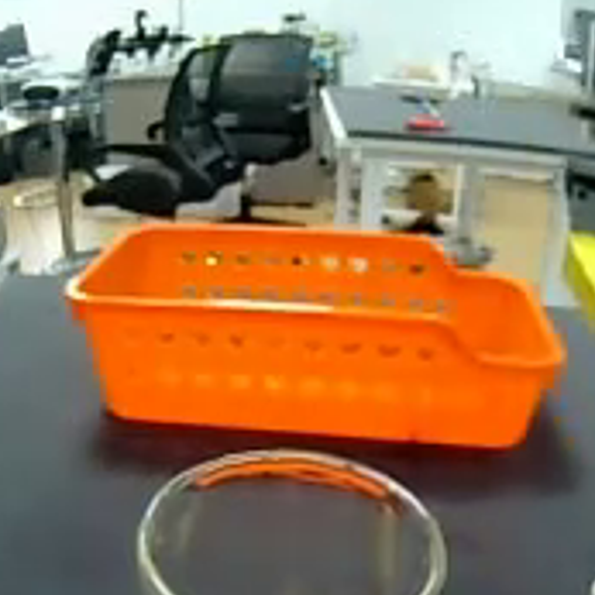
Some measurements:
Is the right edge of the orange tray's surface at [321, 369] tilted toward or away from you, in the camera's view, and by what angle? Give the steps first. Normal (right, down, forward): (-0.11, 0.50, -0.86)
Result: Toward by 6 degrees.
